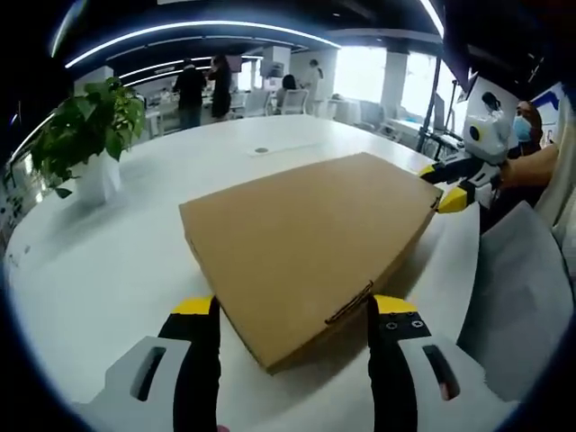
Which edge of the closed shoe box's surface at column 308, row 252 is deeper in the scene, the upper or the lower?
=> upper
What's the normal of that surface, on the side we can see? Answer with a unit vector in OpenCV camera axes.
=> x=0.03, y=-0.79, z=-0.61
